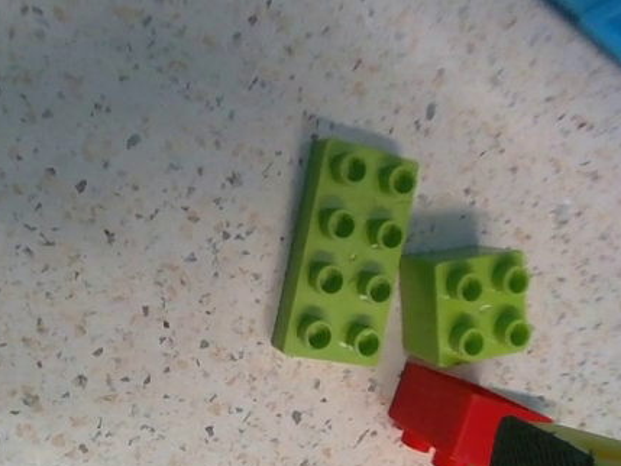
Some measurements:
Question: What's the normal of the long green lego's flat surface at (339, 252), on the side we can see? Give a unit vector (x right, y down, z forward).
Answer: x=0.41, y=0.06, z=-0.91

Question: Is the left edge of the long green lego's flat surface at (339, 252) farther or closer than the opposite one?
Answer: Closer.

